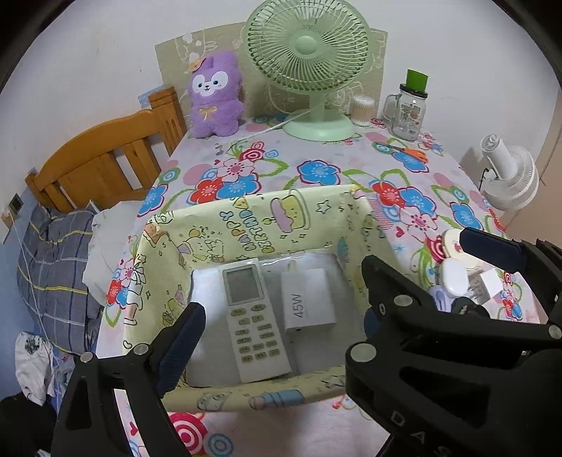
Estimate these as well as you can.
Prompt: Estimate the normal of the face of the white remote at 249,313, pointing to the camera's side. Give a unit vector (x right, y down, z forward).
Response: (0.02, -0.65, -0.76)

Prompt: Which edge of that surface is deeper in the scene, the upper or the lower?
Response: upper

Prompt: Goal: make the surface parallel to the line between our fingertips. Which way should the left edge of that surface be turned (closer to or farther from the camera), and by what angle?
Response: turn it 1 deg farther from the camera

